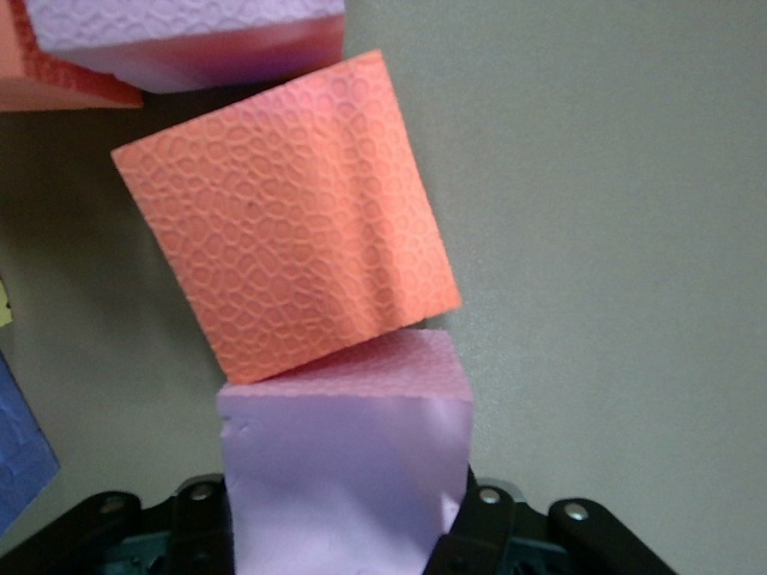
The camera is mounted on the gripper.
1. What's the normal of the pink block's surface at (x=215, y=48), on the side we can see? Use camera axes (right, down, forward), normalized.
x=0.14, y=0.95, z=0.28
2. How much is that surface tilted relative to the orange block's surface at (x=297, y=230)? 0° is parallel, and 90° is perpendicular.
88°
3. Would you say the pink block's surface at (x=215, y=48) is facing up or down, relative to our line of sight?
down
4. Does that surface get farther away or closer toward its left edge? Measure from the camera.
closer
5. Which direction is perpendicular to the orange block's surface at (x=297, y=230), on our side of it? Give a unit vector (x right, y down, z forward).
x=0.09, y=0.24, z=-0.97
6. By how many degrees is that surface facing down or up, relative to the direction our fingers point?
down by 10°
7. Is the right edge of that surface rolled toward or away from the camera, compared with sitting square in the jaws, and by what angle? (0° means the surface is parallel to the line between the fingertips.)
away from the camera by 6°
